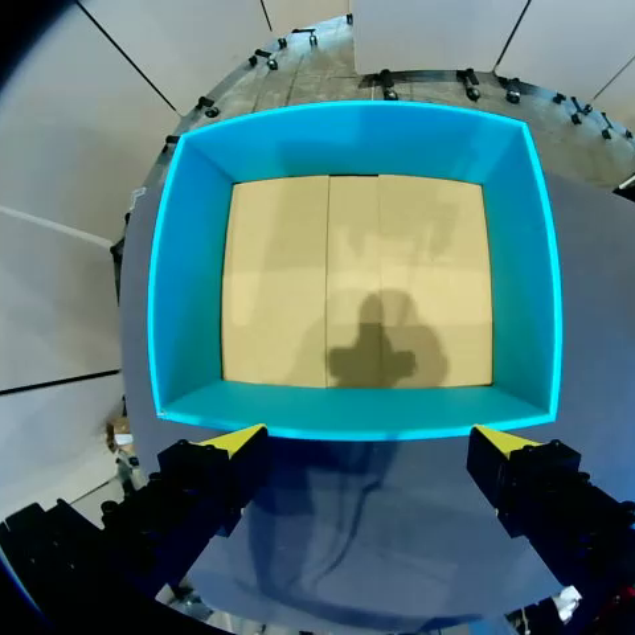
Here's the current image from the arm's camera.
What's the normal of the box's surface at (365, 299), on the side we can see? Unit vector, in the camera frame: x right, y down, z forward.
x=-0.18, y=-0.02, z=-0.98
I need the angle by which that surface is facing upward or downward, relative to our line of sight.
5° up.
